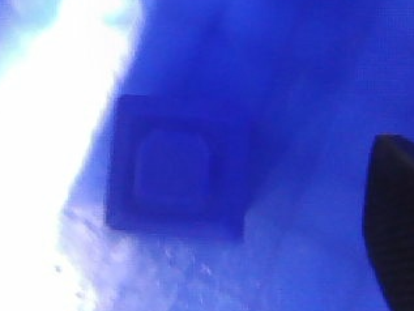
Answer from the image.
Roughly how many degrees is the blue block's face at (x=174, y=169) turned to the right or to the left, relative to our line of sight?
3 deg right.
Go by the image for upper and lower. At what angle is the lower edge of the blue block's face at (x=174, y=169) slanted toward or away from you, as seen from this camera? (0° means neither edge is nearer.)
2 deg toward.
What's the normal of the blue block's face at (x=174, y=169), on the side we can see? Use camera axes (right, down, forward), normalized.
(0.09, -0.05, -0.99)
